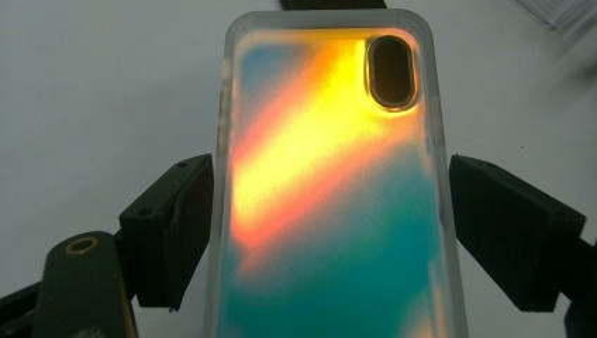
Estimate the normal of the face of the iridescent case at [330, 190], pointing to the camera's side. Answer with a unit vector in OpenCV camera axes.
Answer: x=-0.03, y=-0.24, z=-0.97
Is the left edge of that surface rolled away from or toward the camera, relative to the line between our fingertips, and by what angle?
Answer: 2° away
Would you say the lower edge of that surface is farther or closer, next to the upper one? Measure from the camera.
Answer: closer
